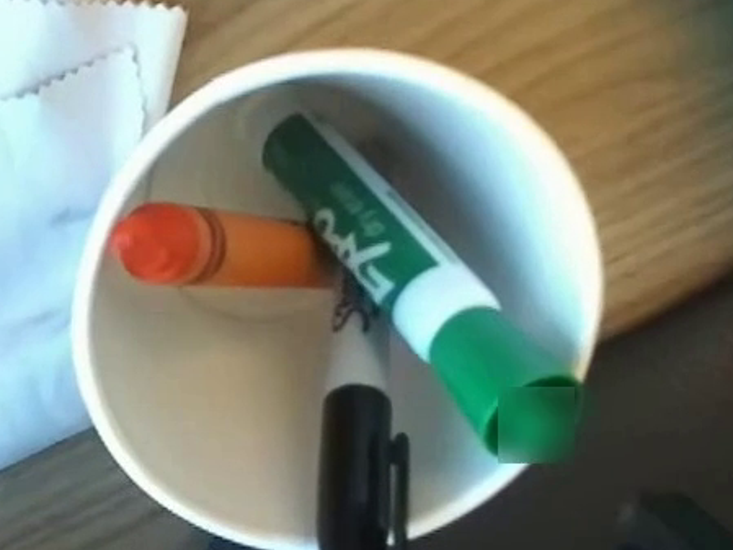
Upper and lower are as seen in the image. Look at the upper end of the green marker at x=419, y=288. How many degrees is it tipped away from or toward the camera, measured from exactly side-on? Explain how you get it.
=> Ends: upper x=275, y=127; lower x=567, y=454
Axis, lower to upper (right, down, forward): (-0.45, -0.54, 0.72)
Result: Away by 45°.
